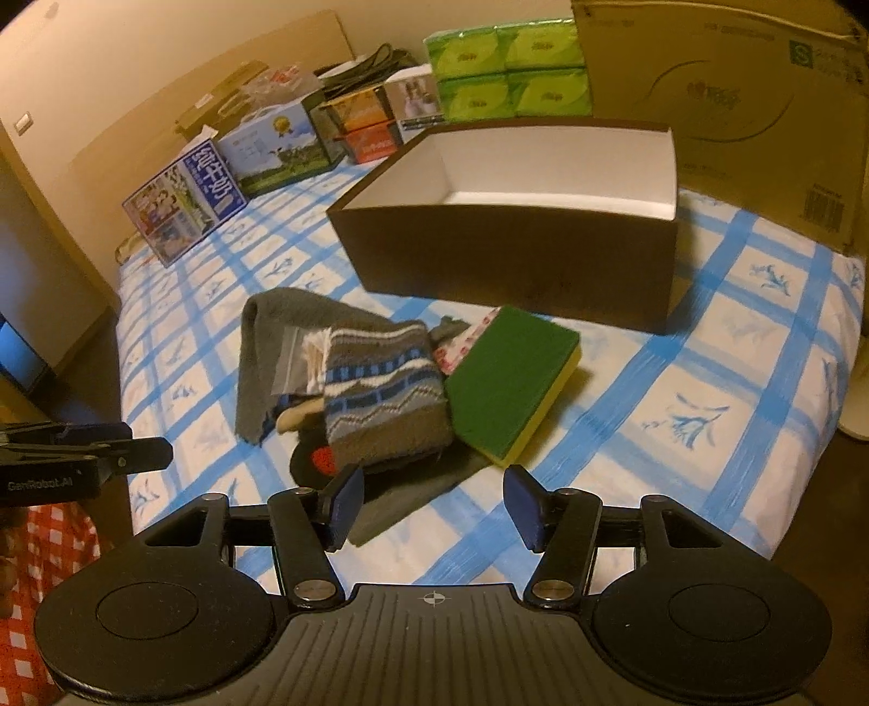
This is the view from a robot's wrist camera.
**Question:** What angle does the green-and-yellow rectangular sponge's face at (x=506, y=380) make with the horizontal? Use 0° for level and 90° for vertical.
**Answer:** 8 deg

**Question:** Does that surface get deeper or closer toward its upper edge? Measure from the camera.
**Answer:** Deeper

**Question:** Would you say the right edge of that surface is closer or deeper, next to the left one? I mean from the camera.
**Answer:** Closer

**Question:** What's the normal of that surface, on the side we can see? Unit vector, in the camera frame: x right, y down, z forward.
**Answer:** [-0.28, -0.54, -0.80]

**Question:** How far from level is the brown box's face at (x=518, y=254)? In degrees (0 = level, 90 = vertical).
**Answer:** 90 deg

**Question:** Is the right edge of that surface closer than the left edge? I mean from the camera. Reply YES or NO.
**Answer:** YES

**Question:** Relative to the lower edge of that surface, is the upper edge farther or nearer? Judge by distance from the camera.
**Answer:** Nearer

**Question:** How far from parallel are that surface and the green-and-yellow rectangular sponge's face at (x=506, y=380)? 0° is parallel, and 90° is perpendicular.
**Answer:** 82 deg

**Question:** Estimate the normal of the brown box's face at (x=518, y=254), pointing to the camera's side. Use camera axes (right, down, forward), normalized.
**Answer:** [-0.45, 0.74, -0.51]

